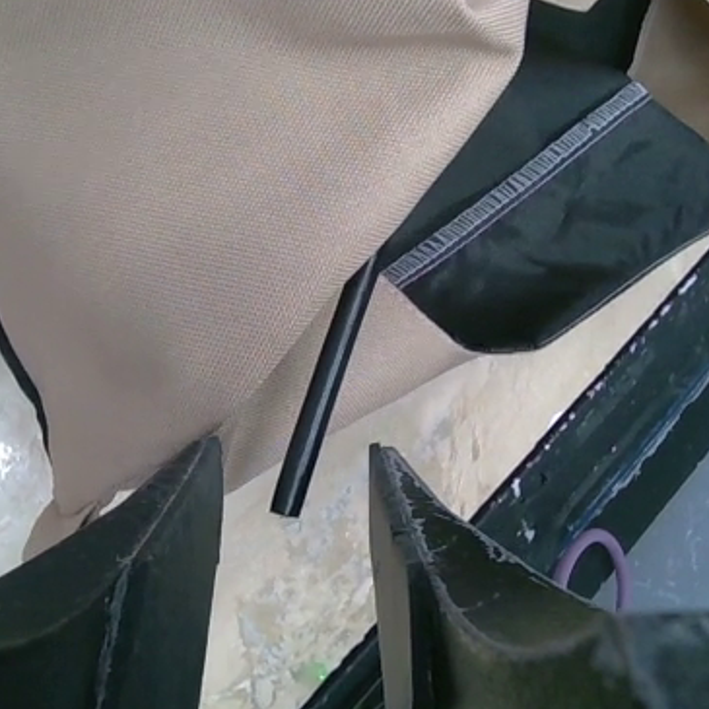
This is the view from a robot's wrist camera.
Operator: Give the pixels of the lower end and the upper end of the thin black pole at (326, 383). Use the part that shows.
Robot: (281, 514) and (369, 255)
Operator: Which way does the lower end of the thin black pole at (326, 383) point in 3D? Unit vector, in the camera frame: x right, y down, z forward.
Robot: [-0.32, 0.94, -0.07]
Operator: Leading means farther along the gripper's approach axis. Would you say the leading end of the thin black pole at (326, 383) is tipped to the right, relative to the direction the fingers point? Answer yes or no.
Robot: yes
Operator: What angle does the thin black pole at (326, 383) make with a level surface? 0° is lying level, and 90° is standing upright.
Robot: 4°
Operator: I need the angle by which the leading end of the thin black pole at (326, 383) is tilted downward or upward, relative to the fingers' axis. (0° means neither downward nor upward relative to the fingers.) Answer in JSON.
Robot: {"direction": "up", "degrees": 37}
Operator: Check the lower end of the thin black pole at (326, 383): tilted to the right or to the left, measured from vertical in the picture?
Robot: left
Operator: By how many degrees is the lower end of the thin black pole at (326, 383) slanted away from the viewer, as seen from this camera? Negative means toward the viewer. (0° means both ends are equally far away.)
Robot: -1
